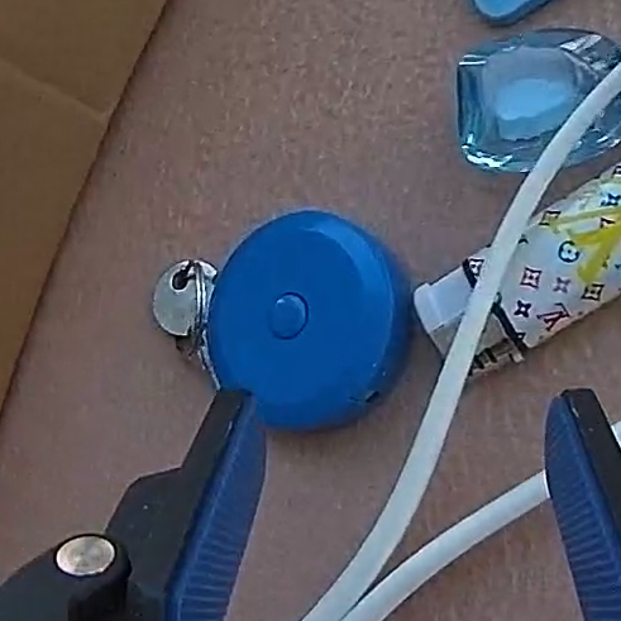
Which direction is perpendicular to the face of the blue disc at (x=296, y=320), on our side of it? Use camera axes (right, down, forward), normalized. [-0.51, -0.17, -0.84]
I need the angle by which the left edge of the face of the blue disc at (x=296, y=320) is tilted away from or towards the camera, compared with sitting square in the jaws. 24 deg away
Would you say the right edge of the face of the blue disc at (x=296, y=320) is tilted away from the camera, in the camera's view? no
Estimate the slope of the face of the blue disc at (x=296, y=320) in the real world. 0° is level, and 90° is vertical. 2 deg
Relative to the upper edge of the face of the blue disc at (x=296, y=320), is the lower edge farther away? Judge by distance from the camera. no
